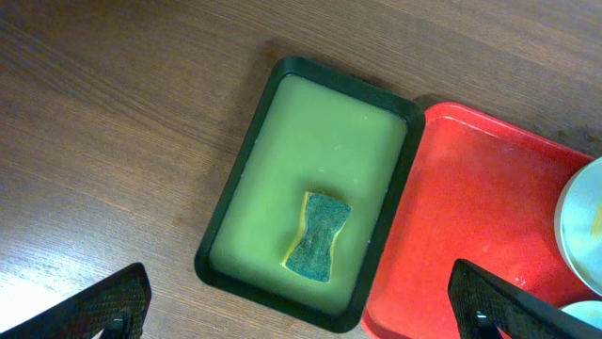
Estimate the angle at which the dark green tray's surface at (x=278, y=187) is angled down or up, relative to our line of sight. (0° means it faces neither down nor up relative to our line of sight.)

5 deg up

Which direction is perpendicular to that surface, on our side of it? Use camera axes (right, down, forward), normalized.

[0.06, -0.14, -0.99]

